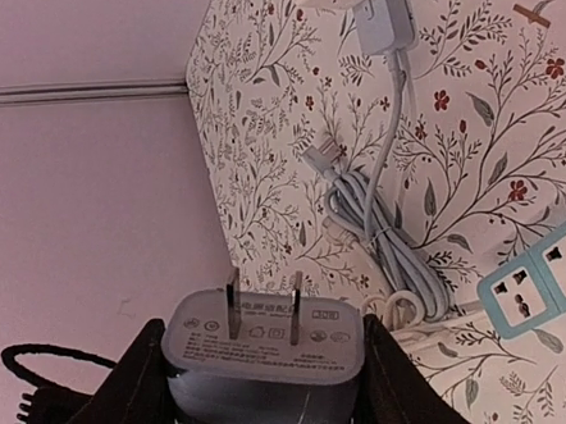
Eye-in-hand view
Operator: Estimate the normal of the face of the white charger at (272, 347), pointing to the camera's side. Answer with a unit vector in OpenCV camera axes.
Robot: (0.07, -0.68, -0.73)
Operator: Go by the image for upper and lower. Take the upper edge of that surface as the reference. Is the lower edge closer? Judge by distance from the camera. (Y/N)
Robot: Y
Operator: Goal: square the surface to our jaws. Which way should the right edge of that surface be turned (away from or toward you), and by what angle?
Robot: Turn it 3 degrees toward me.
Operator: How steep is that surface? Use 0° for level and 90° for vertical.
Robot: 81 degrees.
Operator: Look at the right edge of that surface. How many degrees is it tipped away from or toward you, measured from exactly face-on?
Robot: 4 degrees away.
